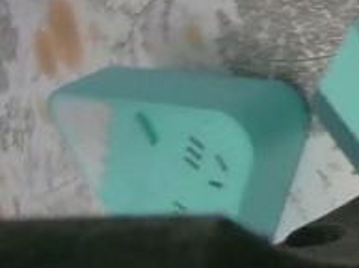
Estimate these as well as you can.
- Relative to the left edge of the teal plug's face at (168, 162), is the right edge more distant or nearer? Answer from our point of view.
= Nearer
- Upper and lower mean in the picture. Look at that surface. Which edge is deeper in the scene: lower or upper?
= Lower
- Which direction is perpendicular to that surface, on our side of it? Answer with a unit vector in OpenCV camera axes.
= (-0.77, 0.41, -0.49)
